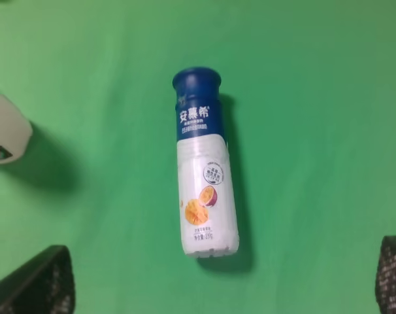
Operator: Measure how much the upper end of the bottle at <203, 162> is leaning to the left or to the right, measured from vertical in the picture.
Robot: Left by 5°
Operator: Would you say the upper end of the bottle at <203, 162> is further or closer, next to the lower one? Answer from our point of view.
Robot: Further
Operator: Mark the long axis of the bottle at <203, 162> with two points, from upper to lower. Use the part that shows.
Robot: <194, 67> and <212, 256>
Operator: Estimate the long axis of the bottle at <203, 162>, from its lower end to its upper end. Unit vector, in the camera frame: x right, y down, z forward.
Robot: x=-0.08, y=-0.94, z=0.33
